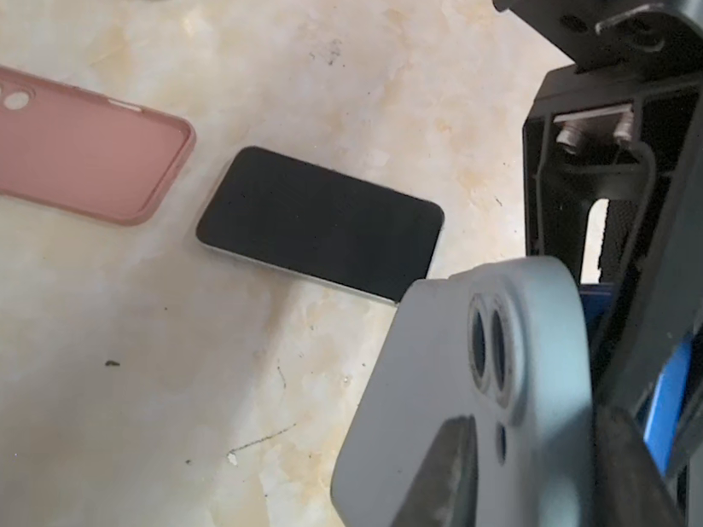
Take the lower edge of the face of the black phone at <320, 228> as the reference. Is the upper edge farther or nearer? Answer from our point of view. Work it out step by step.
Normal (right, down, forward): [-0.01, -0.36, -0.93]
Result: Farther
